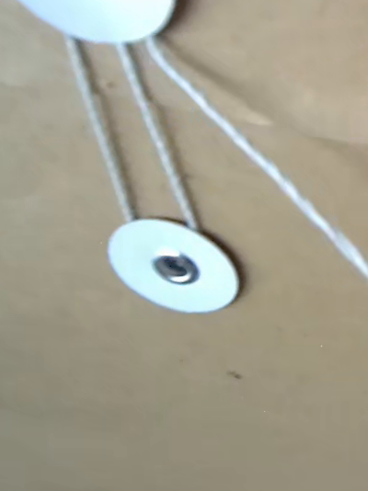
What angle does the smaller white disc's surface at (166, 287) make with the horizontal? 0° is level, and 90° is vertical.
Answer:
76 deg
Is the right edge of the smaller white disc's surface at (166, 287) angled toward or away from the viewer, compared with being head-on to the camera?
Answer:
toward
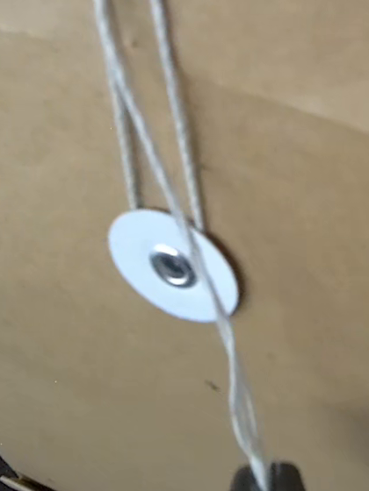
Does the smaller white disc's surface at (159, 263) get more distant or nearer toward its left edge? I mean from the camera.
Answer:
more distant
